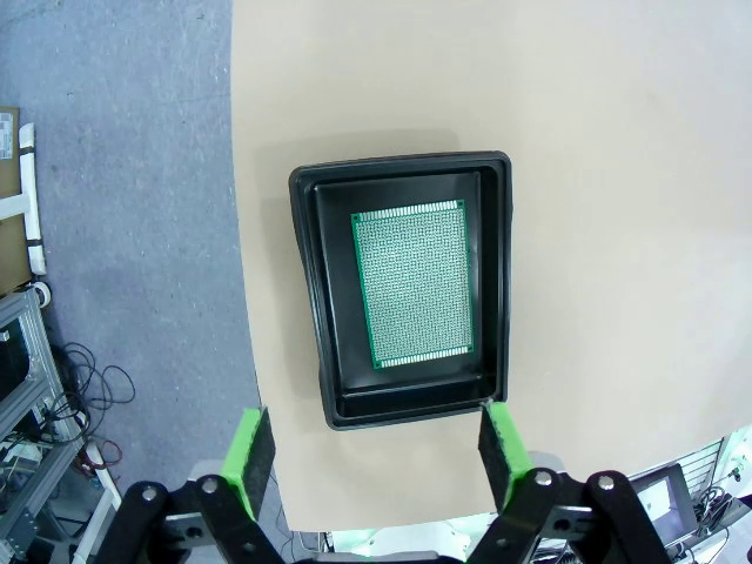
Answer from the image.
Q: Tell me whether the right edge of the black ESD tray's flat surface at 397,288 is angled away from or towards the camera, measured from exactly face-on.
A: Away from the camera.
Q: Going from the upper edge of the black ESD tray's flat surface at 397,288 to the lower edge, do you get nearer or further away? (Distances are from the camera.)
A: Further away.
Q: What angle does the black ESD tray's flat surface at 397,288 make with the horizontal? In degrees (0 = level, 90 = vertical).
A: 1 degree.
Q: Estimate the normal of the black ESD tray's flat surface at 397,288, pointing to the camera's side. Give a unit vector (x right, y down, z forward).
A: [0.09, 0.30, -0.95]
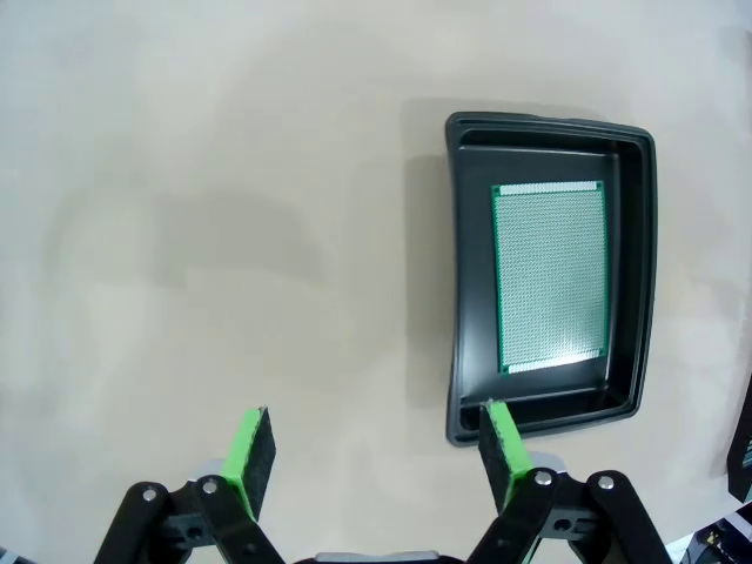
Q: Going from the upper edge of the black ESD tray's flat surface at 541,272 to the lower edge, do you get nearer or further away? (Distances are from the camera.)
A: Further away.
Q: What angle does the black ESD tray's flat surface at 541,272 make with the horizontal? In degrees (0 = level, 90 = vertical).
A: 0 degrees.
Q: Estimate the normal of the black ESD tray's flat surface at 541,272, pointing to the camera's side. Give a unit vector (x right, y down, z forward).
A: [0.06, 0.16, -0.99]
